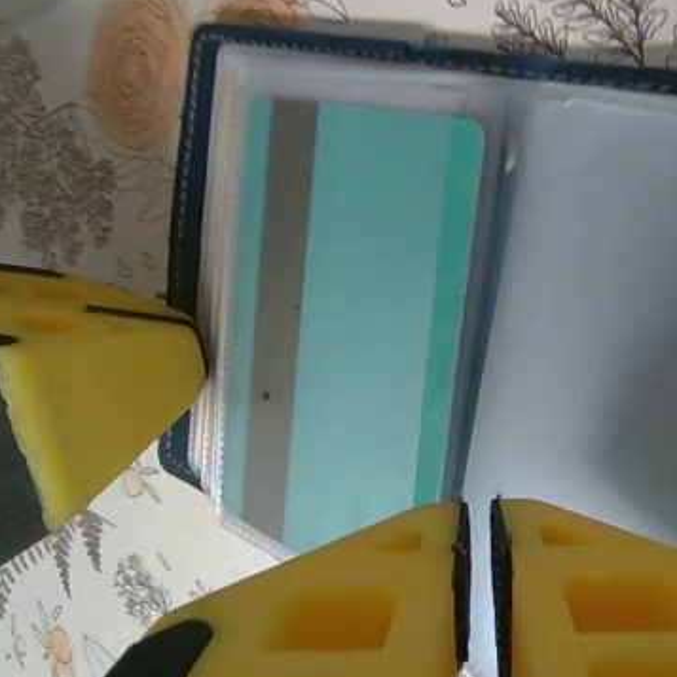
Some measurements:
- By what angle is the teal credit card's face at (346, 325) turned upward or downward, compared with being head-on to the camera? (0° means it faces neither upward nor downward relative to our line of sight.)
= 12° down
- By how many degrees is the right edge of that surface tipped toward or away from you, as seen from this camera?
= 43° toward
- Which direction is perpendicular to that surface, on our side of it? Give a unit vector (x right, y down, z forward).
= [-0.69, 0.17, -0.71]
